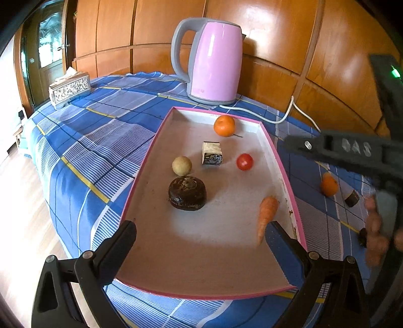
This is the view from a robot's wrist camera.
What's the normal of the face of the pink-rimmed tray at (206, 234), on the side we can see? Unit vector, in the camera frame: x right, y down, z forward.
[0.14, -0.71, -0.69]
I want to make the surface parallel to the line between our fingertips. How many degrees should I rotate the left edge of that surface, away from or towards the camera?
turn it 7° away from the camera
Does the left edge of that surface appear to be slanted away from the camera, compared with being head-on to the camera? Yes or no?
no
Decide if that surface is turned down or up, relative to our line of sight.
up
